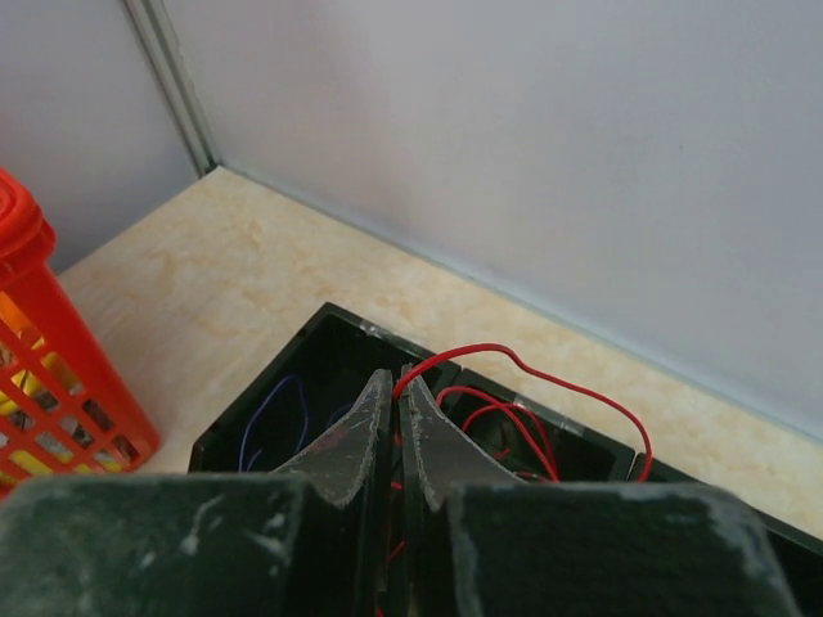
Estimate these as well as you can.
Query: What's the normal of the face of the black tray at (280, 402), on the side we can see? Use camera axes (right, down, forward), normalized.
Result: (0.84, 0.36, -0.42)
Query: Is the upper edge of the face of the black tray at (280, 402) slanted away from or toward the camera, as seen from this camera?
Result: toward the camera
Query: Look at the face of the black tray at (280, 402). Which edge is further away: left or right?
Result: the right edge
